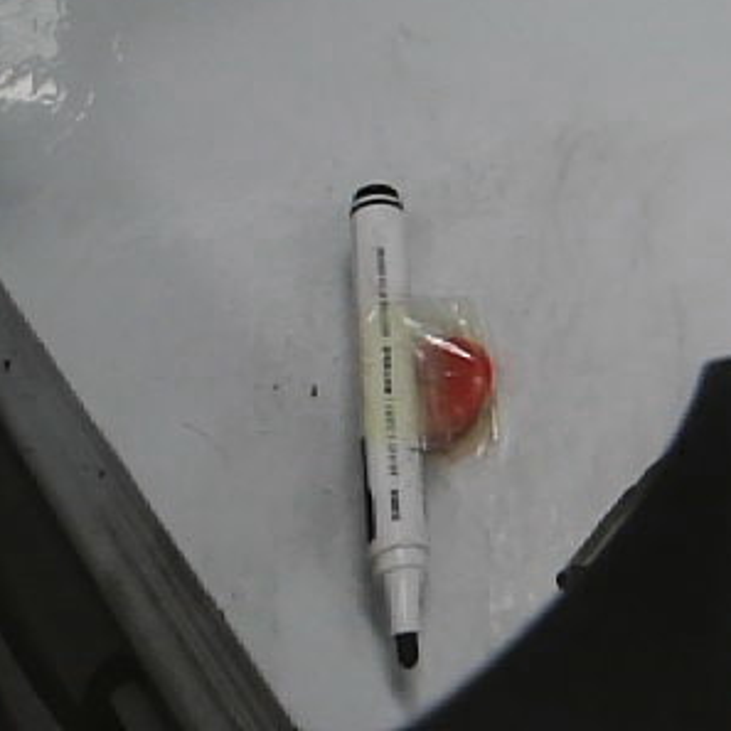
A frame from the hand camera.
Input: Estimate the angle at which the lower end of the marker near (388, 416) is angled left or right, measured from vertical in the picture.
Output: 5° right.
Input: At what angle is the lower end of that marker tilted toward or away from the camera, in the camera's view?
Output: 31° toward.
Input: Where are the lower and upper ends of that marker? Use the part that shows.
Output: (410, 666) and (368, 185)
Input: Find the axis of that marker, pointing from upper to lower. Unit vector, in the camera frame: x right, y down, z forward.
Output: (0.09, 0.84, -0.53)
